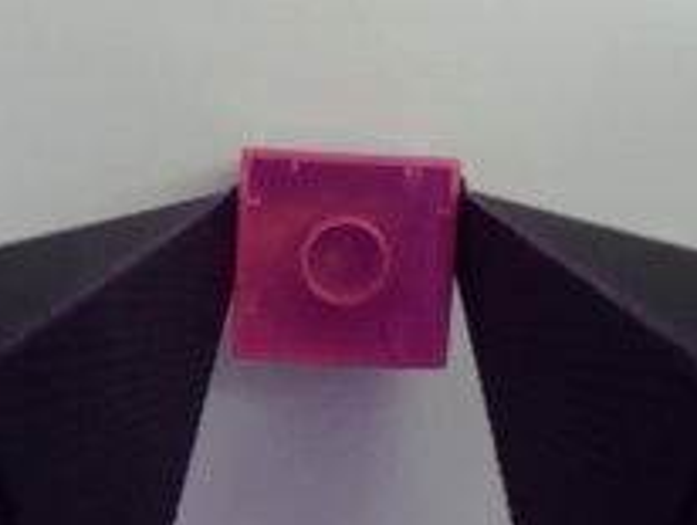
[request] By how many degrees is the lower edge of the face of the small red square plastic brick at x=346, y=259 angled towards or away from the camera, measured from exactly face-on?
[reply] away from the camera by 15 degrees
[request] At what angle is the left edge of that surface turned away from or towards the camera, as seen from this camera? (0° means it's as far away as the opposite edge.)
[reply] 0 degrees
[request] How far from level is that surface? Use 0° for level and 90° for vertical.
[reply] 5 degrees
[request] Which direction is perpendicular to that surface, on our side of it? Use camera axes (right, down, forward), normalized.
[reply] x=0.00, y=0.26, z=-0.97
